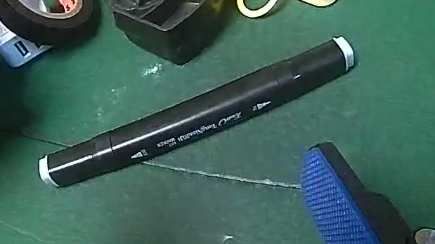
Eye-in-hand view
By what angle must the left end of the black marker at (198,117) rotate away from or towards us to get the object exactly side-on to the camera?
Turn it 2° towards us
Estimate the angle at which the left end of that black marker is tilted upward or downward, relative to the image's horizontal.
22° downward
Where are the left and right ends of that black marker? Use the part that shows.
(40,176) and (352,49)
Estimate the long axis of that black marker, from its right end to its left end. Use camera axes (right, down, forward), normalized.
(-0.93, 0.38, -0.01)
